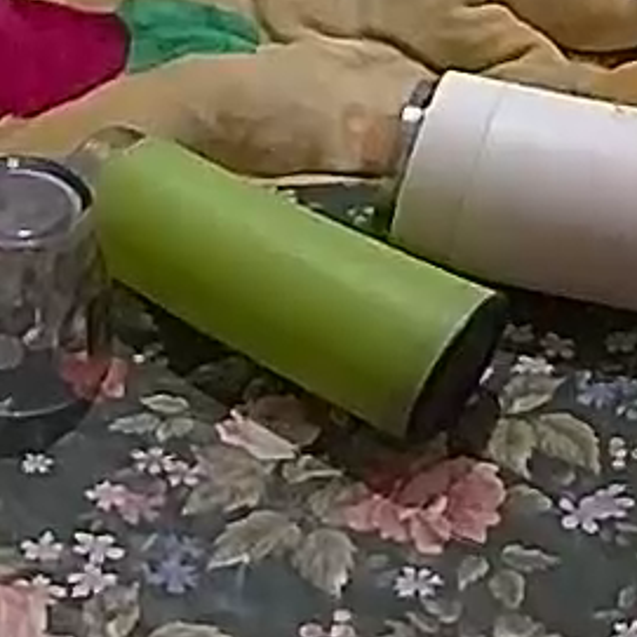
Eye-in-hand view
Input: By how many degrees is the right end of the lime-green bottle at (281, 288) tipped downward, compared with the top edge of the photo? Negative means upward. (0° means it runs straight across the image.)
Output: 30
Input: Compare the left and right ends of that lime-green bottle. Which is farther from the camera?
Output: left
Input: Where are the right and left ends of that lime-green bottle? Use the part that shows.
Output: (470, 393) and (96, 174)
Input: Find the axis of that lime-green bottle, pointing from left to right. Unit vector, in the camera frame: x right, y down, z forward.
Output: x=0.79, y=0.51, z=-0.34
